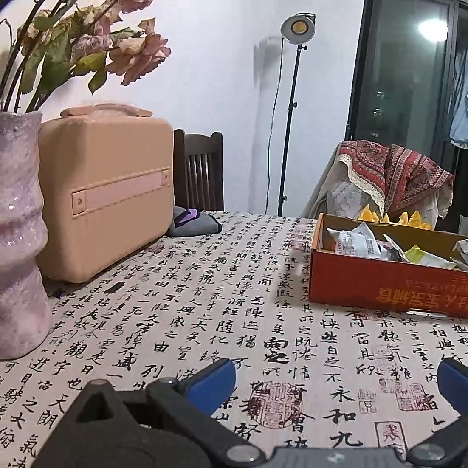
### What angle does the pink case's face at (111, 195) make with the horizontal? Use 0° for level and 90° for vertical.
90 deg

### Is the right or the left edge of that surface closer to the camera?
left

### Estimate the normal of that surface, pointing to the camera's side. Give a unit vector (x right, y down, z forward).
x=0.94, y=0.12, z=-0.32

